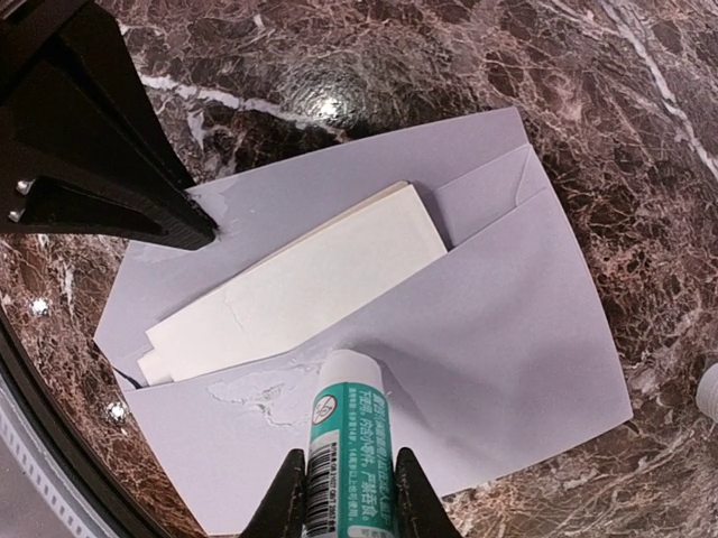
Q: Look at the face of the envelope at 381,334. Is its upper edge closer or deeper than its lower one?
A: closer
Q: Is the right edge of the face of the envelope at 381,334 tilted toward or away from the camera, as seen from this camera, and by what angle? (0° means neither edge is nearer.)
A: toward by 7°
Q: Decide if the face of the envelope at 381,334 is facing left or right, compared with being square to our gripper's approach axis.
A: left
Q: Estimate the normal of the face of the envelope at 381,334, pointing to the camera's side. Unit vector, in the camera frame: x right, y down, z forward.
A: [-0.17, 0.11, -0.98]
